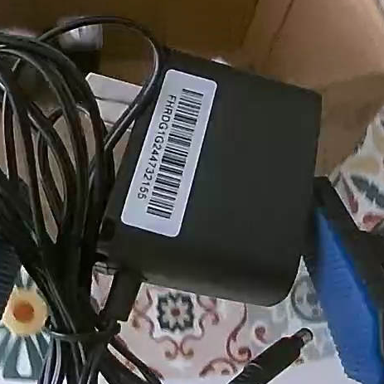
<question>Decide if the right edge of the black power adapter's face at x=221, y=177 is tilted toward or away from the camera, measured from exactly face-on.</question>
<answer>away from the camera</answer>
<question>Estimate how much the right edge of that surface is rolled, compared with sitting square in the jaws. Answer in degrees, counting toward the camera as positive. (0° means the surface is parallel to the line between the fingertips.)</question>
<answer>-8</answer>
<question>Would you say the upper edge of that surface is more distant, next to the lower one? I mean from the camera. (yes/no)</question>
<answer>yes</answer>
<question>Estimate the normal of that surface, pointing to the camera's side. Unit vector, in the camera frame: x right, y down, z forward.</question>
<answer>x=0.21, y=-0.24, z=-0.95</answer>
